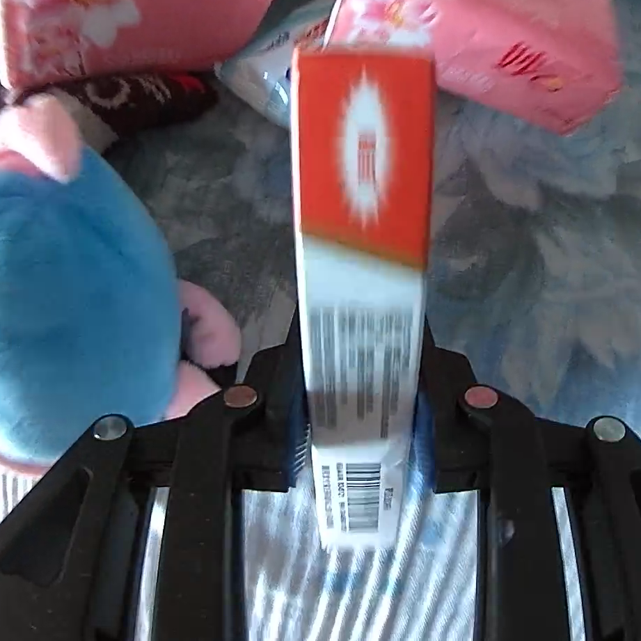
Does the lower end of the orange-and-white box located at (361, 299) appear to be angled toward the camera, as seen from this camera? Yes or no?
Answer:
no
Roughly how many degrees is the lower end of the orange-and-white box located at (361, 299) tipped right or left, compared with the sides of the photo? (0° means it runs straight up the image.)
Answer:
1 deg right
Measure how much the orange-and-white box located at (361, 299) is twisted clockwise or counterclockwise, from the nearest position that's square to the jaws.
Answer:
2 deg counterclockwise
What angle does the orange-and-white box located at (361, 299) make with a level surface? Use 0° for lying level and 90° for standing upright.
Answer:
36 deg
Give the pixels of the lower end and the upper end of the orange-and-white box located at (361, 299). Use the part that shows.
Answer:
(365, 550) and (356, 45)
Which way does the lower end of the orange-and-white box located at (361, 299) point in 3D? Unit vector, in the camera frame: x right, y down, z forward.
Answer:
[0.05, 0.85, 0.52]
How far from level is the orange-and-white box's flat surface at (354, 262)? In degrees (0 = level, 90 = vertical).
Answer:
37 deg
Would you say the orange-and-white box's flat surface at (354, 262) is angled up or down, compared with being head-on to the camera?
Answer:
down
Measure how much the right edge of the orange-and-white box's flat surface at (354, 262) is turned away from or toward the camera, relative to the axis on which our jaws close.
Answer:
0 deg
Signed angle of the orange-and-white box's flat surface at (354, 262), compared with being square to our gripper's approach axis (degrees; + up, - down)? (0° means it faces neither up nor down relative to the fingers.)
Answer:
-3
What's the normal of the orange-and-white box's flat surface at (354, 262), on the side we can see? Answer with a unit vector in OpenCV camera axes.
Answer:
[-0.06, 0.55, -0.84]
